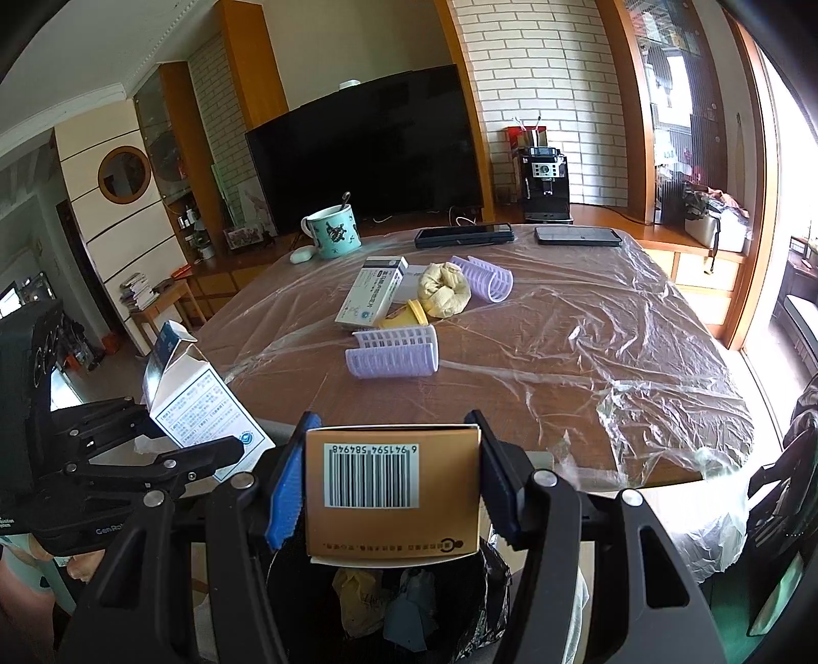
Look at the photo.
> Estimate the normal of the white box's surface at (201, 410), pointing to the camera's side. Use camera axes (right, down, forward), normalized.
(0.77, 0.19, -0.60)
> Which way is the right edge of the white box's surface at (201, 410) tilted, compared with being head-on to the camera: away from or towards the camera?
Away.
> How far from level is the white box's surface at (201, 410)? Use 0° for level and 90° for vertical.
87°.
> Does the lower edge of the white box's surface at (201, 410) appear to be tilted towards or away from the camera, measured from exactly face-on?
Away.
